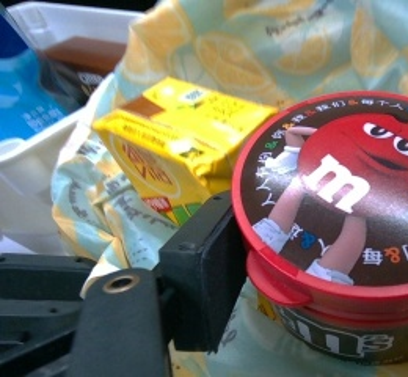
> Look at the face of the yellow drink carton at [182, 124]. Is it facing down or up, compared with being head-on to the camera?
Up.
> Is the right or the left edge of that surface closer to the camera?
Right.
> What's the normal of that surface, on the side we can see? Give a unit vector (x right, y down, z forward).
(-0.33, -0.67, -0.67)
